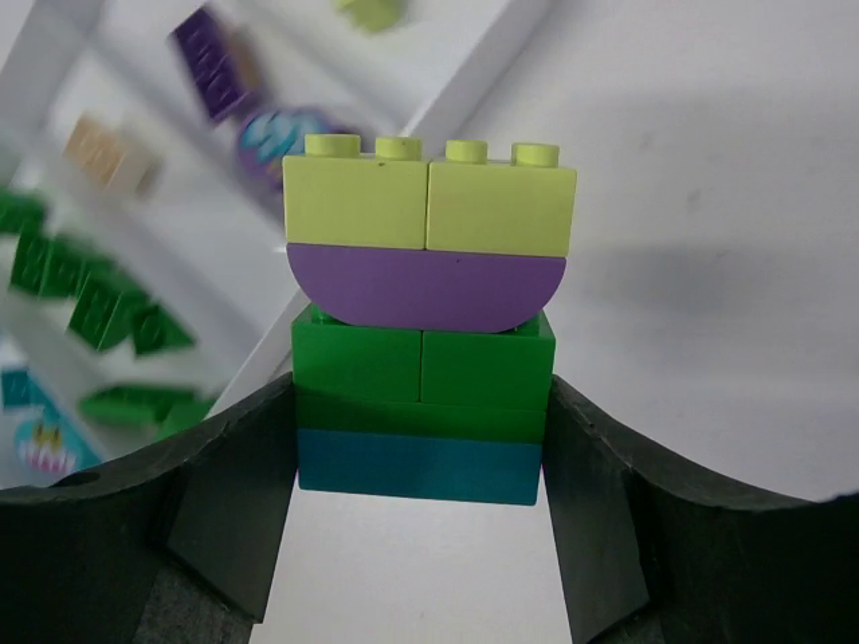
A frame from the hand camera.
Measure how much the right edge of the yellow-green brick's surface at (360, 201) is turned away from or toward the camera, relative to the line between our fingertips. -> toward by 3°
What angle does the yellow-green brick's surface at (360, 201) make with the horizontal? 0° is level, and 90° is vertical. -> 22°
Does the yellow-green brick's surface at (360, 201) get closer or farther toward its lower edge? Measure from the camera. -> farther
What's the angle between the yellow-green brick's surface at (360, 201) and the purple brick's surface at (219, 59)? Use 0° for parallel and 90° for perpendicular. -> 23°
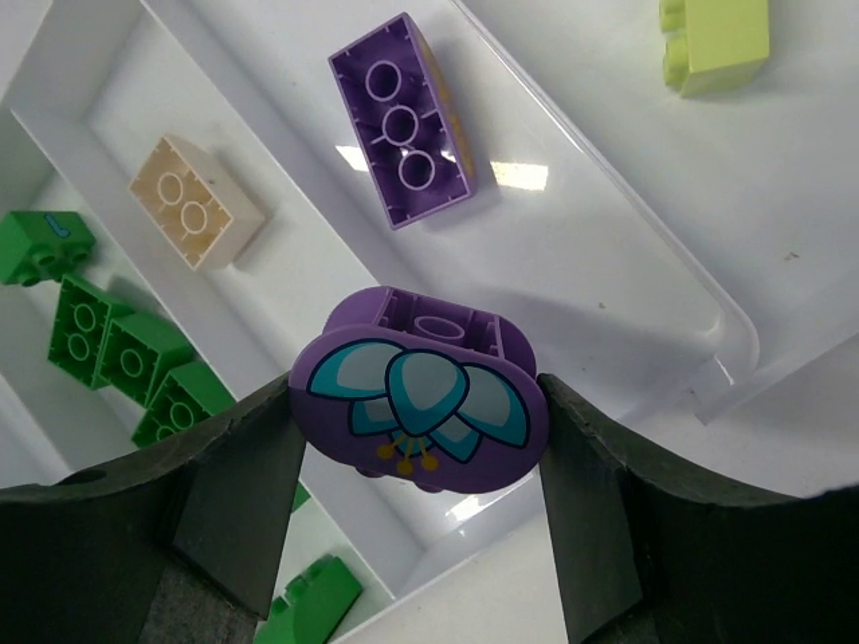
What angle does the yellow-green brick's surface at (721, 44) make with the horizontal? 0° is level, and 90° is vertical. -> 5°
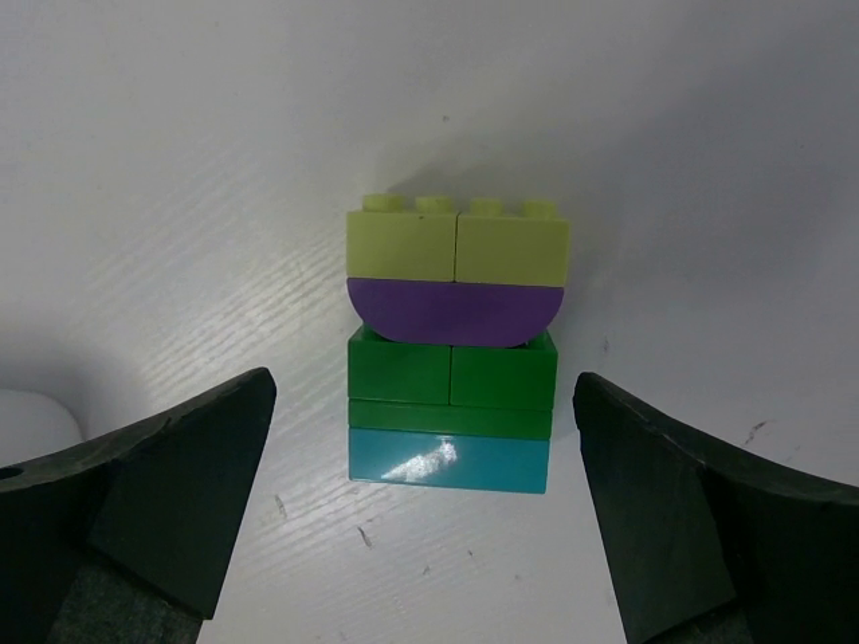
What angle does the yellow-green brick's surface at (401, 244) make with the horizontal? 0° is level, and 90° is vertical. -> 4°
